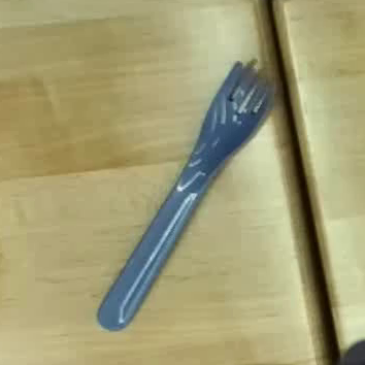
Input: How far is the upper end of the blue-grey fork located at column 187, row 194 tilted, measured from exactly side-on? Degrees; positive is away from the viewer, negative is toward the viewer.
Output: -20
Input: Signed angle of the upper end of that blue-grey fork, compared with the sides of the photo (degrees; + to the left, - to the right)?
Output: -31
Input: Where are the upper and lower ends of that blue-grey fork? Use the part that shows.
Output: column 261, row 68 and column 107, row 329
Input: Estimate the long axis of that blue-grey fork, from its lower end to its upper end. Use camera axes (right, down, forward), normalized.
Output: [0.45, -0.83, -0.32]
